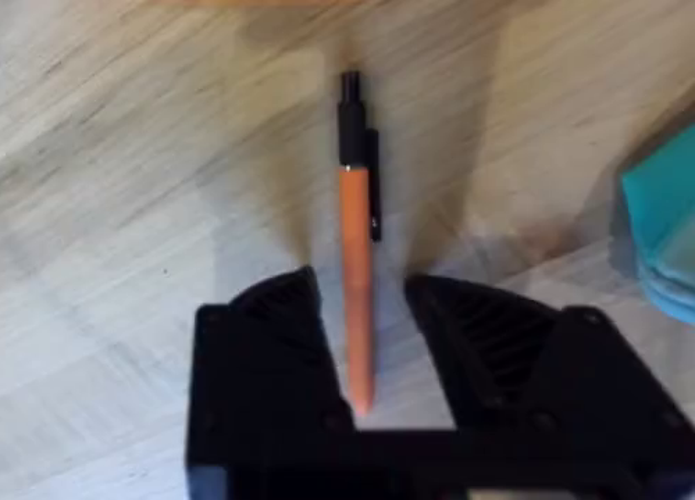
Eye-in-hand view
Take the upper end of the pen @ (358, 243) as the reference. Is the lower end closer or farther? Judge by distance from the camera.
farther

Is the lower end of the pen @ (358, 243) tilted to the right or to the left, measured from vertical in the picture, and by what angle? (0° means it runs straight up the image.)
1 degree to the right

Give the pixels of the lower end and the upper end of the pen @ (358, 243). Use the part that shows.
(360, 414) and (355, 71)

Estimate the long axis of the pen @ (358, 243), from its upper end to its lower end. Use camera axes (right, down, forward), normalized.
[0.02, 0.92, 0.38]

